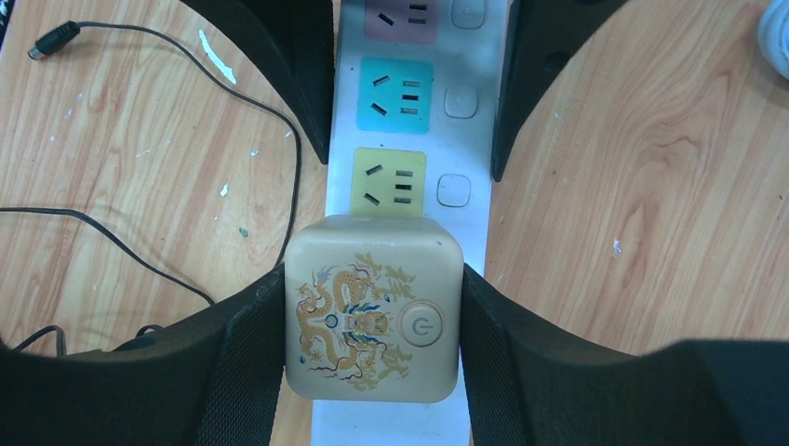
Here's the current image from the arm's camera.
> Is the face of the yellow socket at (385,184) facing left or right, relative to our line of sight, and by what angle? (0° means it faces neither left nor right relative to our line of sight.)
1 deg right
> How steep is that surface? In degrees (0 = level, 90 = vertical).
2 deg
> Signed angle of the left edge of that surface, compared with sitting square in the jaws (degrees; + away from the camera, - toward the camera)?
-2
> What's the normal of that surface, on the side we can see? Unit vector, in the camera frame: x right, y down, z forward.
x=0.04, y=0.09, z=-1.00
